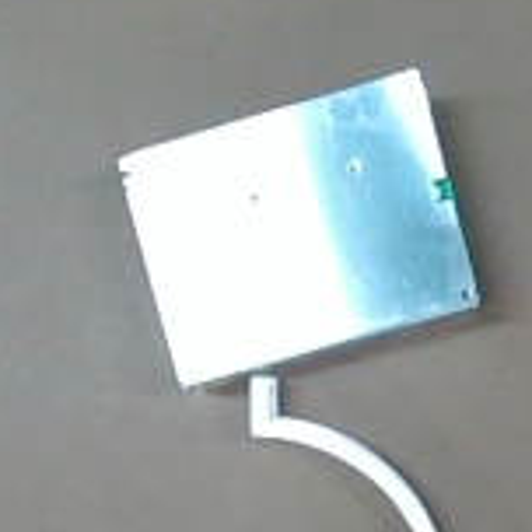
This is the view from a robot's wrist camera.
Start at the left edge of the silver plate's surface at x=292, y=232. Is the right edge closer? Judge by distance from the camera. Yes
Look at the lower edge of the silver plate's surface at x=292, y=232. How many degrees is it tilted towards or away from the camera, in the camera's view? 6 deg towards the camera
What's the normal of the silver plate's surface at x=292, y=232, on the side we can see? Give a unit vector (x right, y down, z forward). (-0.17, -0.08, -0.98)
